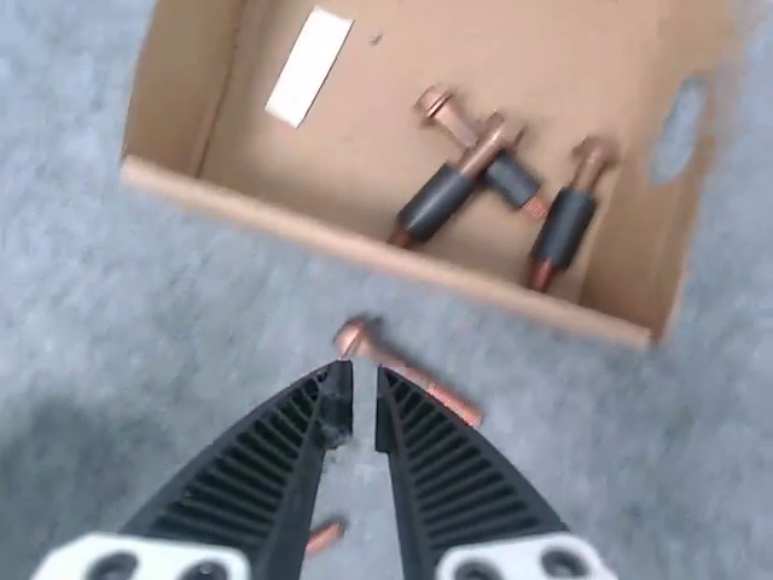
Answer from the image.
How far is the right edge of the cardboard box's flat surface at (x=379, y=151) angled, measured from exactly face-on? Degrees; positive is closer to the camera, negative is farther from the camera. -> -3
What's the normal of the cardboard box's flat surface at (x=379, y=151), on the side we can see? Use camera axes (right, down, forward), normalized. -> (0.06, -0.04, -1.00)
